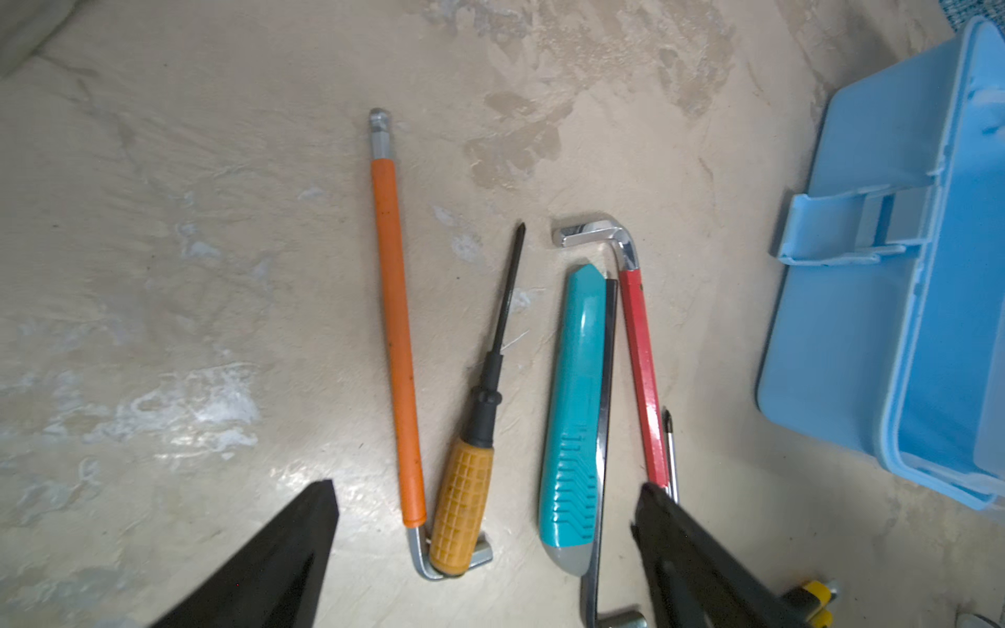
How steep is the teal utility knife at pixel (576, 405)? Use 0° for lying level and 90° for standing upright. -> 3°
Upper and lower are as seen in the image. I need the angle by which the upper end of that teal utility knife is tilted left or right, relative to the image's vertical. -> 4° right
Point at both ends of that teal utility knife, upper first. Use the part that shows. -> (586, 264) and (563, 572)
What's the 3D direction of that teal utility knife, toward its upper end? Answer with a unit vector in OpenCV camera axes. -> [0.09, -0.99, 0.04]
